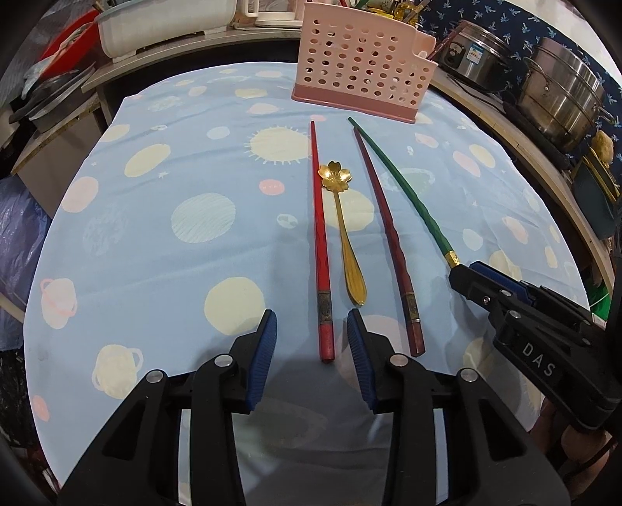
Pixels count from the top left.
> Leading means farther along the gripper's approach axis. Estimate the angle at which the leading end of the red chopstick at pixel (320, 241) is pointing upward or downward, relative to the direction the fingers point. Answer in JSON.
{"direction": "up", "degrees": 42}
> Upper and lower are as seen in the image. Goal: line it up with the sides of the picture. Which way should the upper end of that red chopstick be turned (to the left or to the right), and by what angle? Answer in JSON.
{"turn": "right", "degrees": 3}
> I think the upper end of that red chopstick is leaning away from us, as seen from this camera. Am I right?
yes
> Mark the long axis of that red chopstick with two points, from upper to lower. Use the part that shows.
(312, 121) and (327, 362)
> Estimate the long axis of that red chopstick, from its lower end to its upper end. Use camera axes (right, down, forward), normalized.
x=-0.03, y=-0.85, z=0.53
